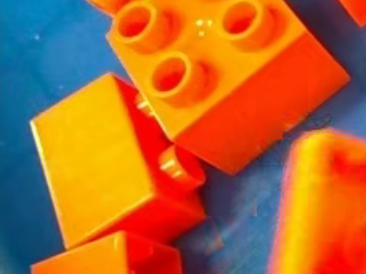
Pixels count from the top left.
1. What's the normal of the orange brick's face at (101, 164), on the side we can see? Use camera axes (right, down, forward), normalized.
(-0.58, -0.37, -0.72)
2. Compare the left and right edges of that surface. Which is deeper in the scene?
left
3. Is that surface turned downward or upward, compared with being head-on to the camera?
up
